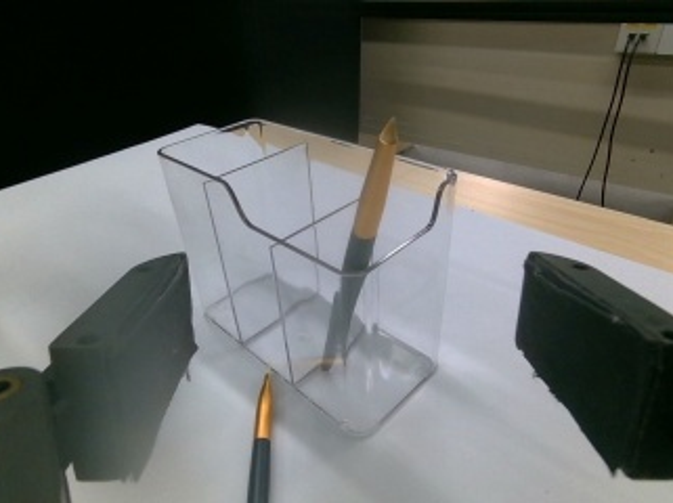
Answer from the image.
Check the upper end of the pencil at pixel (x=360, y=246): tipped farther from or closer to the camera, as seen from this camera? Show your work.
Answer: Ends: upper (x=394, y=118); lower (x=326, y=370)
Axis, lower to upper (right, down, forward): x=0.15, y=-0.67, z=-0.73
Result: Closer
